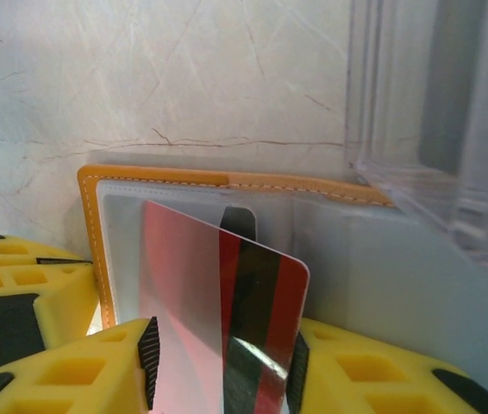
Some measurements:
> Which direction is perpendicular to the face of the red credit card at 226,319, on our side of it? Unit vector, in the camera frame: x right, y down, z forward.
[-0.56, 0.17, -0.81]
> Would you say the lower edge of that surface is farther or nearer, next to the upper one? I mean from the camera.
farther
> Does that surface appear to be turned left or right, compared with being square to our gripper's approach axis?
left
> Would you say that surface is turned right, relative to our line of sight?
no
